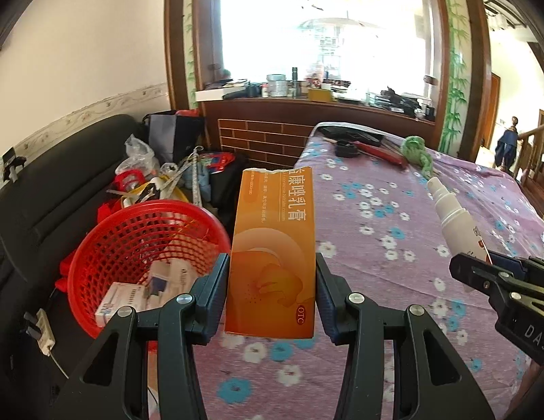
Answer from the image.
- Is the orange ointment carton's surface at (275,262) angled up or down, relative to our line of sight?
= Up.
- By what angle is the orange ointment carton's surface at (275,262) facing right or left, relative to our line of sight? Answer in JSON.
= {"direction": "left", "degrees": 7}
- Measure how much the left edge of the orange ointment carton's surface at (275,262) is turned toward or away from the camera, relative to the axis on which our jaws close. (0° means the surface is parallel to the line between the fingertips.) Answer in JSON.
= {"direction": "away", "degrees": 9}
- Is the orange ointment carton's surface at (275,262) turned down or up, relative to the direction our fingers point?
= Up.
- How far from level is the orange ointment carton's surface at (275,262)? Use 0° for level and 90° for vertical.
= 28 degrees.
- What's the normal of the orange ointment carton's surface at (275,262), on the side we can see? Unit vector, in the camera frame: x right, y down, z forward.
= (-0.13, -0.44, -0.89)
